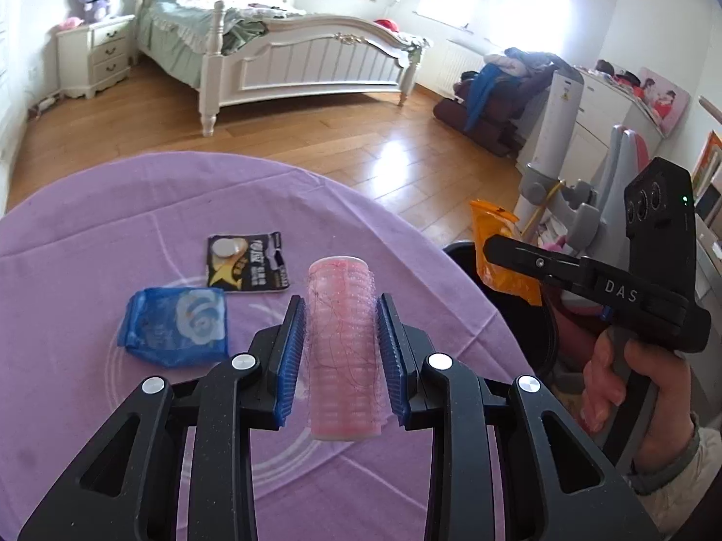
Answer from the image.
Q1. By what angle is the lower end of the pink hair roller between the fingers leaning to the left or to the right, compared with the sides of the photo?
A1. To the right by 2 degrees

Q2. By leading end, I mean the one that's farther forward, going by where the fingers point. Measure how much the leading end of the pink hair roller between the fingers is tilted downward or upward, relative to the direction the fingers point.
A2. Upward by 46 degrees

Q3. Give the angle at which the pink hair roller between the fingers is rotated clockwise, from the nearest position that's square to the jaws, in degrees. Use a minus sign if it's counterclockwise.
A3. -2

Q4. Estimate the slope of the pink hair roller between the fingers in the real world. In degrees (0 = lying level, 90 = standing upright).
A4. 14 degrees

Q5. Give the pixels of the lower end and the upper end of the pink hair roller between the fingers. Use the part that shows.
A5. (346,442) and (340,256)

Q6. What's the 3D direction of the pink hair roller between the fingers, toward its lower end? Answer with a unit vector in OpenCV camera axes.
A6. [0.06, 0.93, -0.37]

